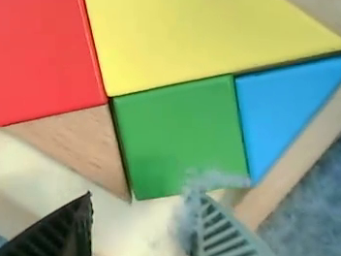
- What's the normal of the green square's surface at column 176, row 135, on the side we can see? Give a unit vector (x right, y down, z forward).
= (0.02, 0.28, -0.96)
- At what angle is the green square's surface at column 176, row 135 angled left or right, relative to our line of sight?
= 2° right.
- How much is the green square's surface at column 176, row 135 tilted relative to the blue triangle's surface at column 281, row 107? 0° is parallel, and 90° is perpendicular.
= 1°.
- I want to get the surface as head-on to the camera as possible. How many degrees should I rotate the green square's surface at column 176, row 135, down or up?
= Turn it 17° up.
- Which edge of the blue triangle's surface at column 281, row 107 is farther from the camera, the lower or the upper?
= Lower.
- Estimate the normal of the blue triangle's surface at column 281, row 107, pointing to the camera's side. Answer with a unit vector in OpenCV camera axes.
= (0.03, 0.28, -0.96)
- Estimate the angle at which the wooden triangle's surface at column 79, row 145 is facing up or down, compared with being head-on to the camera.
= 19° down.
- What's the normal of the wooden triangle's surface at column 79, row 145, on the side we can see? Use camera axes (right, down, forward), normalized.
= (0.00, 0.29, -0.96)
